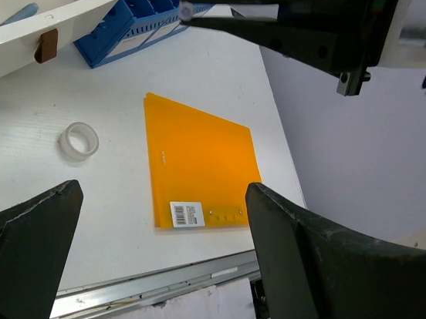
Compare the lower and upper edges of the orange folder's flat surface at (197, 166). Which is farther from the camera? the upper edge
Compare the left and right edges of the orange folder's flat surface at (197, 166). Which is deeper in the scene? the right edge
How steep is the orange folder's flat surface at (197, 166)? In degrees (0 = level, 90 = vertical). 1 degree
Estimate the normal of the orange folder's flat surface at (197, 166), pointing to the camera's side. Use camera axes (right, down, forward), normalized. (0.72, -0.32, -0.61)
